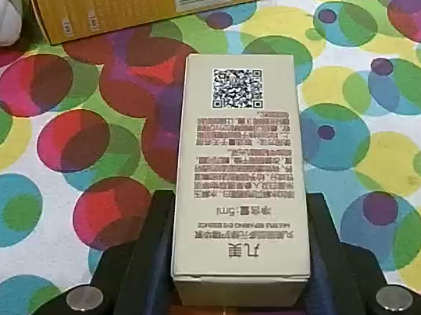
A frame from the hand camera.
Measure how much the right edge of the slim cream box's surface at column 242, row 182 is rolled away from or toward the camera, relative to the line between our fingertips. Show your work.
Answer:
Normal (right, down, forward): (-0.03, -0.46, -0.89)
Line between the fingertips: (1.00, 0.01, -0.05)
Result: Away from the camera by 1°
